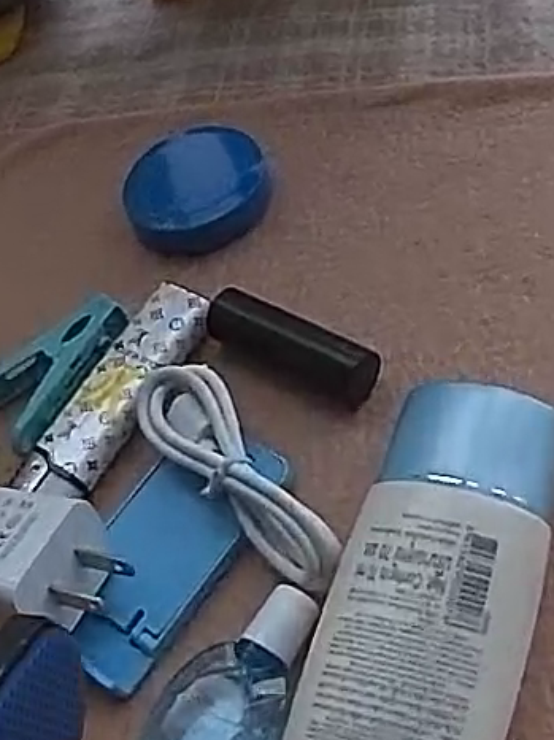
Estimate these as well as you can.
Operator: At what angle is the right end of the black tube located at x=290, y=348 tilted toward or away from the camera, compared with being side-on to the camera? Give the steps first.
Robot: Ends: right x=374, y=391; left x=206, y=305
Axis, left to right (right, down, forward): [0.79, 0.41, -0.45]
Result: toward by 27 deg
